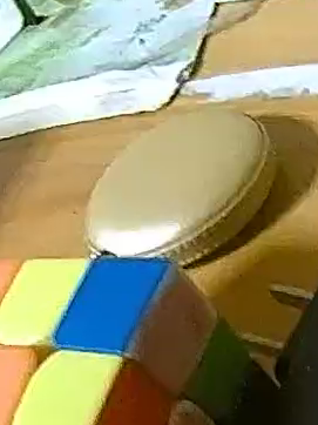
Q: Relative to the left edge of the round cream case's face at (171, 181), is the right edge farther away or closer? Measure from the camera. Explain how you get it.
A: Normal (right, down, forward): (-0.49, -0.60, -0.63)
Result: closer
